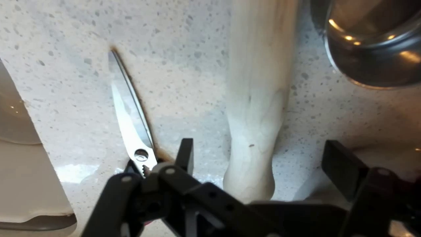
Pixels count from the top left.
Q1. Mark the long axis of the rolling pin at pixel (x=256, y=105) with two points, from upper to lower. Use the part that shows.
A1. (x=267, y=0) and (x=246, y=203)

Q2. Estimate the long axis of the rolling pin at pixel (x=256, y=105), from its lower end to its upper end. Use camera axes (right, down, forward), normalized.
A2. x=-0.03, y=-0.79, z=-0.61

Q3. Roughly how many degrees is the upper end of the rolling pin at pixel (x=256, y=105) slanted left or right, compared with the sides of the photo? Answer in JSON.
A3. {"direction": "right", "degrees": 6}

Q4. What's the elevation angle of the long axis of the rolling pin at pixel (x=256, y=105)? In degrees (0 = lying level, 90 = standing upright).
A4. 2 degrees

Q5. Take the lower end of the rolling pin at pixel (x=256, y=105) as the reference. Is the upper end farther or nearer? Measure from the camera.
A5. nearer

